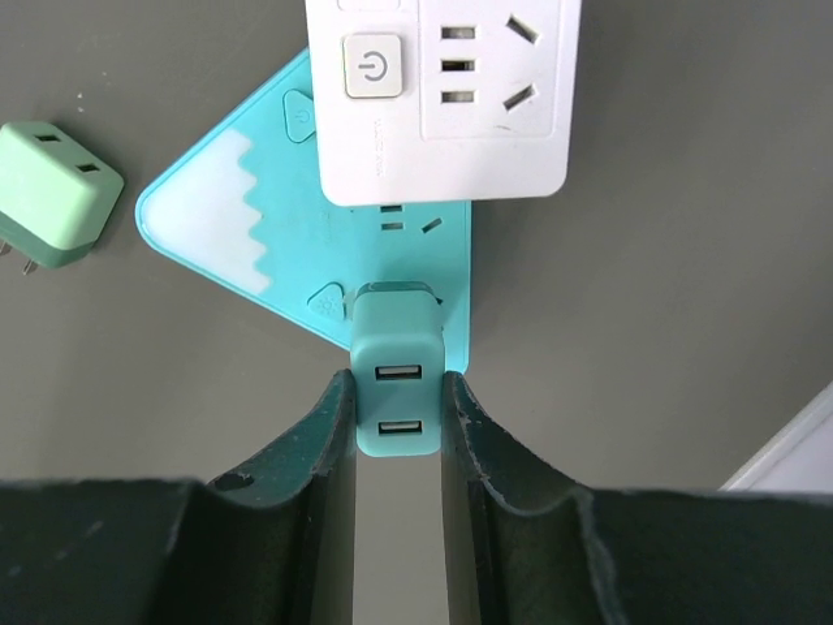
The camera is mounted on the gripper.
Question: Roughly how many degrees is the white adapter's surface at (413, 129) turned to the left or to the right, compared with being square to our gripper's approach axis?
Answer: right by 8 deg

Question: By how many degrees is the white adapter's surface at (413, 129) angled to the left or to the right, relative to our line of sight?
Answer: right by 7 deg

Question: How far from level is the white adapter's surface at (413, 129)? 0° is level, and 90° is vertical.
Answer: 13 deg

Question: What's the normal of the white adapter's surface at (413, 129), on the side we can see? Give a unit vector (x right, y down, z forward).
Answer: (0.13, 0.39, -0.91)

